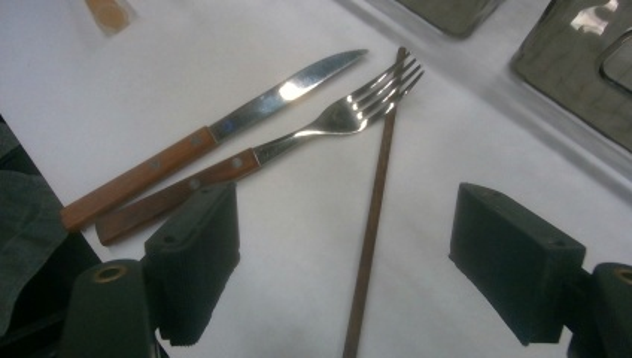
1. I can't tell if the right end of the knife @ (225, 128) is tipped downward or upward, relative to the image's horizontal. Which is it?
Up
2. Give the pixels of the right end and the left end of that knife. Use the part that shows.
(365, 46) and (62, 223)
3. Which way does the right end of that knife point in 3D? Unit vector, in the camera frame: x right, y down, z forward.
[0.84, -0.53, 0.13]
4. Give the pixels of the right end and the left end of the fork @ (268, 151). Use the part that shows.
(426, 77) and (95, 232)
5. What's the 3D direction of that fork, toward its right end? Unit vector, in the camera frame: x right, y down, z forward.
[0.90, -0.43, 0.10]
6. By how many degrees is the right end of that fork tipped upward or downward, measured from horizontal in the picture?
Up by 25°
